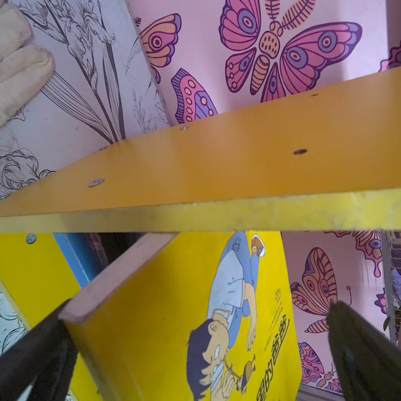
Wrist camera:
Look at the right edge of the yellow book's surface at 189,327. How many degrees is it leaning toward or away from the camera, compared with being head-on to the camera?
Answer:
56 degrees away from the camera.
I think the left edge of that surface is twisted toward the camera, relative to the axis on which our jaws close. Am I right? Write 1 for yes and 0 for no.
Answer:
1
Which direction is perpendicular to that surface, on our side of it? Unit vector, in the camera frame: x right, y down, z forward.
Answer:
(0.83, 0.00, -0.56)
